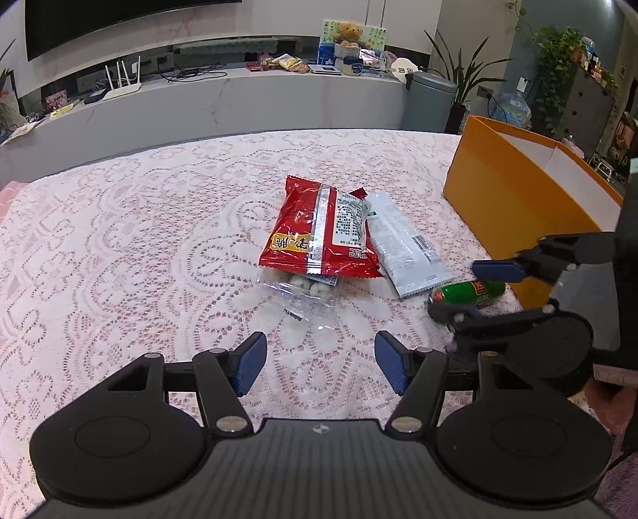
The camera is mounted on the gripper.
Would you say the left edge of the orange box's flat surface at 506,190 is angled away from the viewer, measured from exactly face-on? Yes.
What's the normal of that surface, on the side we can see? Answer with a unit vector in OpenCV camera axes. x=-0.97, y=0.10, z=-0.23
